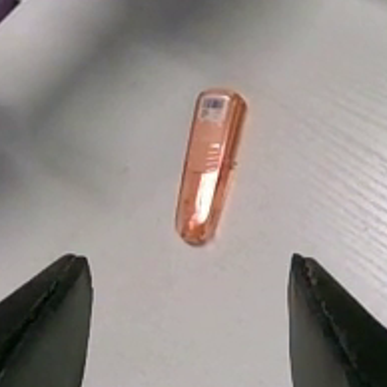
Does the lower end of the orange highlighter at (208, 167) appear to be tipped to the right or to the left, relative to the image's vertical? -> Left
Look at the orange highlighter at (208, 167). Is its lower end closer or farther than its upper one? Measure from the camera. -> Closer
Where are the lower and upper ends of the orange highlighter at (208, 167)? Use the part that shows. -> (192, 244) and (224, 89)
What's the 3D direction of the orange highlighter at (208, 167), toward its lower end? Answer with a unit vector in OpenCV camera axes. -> x=-0.20, y=0.97, z=-0.12
